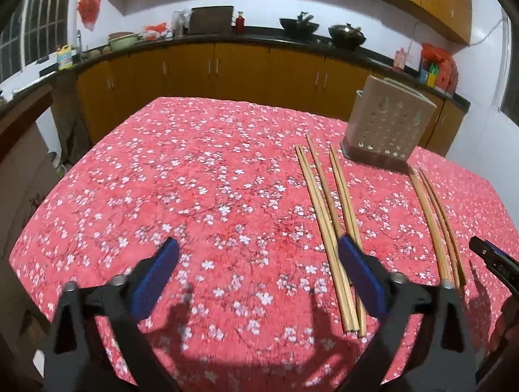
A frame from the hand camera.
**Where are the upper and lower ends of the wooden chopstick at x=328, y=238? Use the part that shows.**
x=297, y=145 and x=350, y=331

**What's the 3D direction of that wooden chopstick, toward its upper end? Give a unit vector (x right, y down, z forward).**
[-0.05, -0.72, 0.69]

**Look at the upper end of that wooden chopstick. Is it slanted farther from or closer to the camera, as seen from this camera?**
farther

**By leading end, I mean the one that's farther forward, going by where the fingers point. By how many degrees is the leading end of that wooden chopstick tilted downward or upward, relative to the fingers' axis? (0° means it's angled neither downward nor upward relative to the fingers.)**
up by 27°

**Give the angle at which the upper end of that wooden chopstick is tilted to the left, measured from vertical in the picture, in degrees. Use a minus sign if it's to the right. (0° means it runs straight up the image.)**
16

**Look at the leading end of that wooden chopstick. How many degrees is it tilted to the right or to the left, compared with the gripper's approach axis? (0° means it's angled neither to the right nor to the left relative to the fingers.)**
left by 3°

